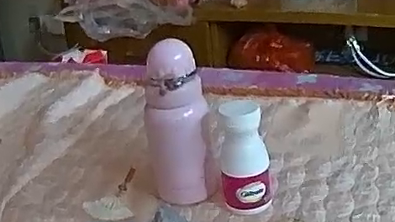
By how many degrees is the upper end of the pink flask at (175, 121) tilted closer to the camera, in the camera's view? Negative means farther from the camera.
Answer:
20
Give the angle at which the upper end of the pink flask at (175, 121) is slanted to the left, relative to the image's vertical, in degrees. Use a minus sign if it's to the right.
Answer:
6
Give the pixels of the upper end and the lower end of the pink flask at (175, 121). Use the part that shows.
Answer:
(168, 38) and (185, 204)
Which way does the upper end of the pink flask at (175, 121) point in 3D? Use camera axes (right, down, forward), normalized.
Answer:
x=-0.08, y=-0.95, z=-0.31
